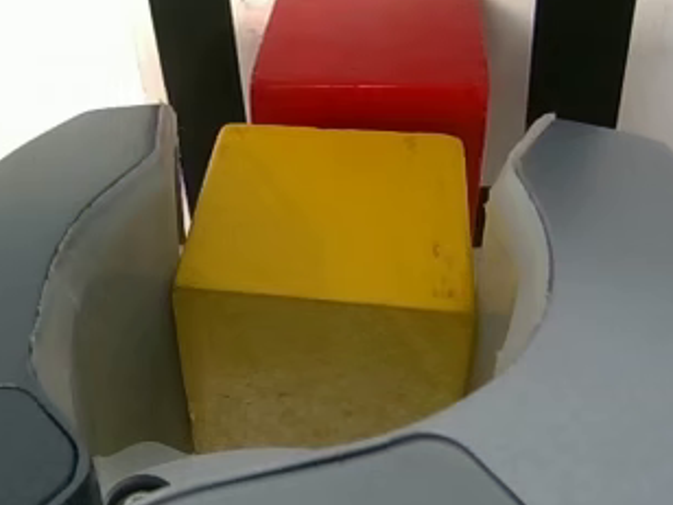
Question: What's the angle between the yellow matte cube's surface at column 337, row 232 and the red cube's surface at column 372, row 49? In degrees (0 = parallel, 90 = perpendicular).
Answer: 6 deg

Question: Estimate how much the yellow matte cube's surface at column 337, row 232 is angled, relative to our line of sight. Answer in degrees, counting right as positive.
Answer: 0

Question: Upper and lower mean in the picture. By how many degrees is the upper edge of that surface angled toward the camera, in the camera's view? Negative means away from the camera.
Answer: -46

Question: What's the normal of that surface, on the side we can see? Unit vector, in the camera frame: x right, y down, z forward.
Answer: [0.00, -0.70, -0.71]

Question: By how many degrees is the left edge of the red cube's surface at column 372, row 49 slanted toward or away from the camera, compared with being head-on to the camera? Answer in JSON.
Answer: {"direction": "toward", "degrees": 1}

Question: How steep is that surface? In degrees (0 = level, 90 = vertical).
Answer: 89 deg

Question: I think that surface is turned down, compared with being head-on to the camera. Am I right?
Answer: no

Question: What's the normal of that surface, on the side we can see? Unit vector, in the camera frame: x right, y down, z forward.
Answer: [0.00, -0.77, -0.63]

